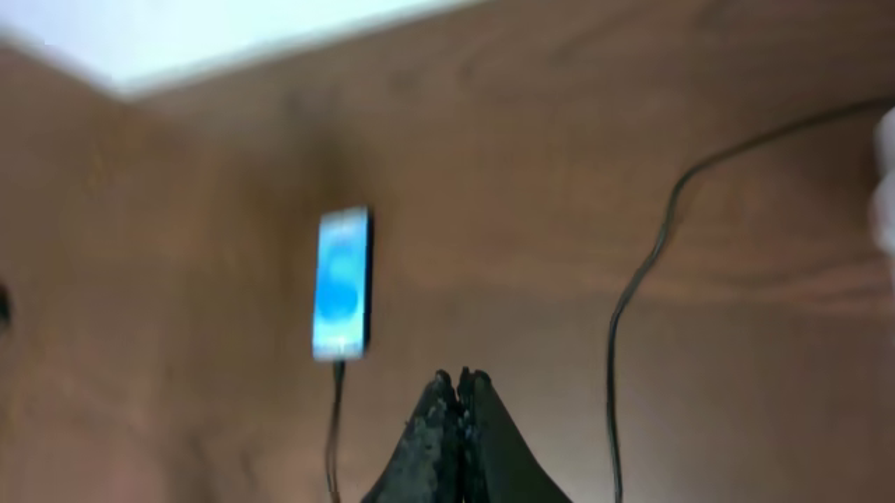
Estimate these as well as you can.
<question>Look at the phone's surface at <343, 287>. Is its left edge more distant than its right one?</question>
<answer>yes</answer>
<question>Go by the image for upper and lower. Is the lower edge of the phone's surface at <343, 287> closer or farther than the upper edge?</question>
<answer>closer</answer>
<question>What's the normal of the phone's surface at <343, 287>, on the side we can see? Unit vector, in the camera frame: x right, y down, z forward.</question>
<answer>(-0.45, -0.23, -0.86)</answer>
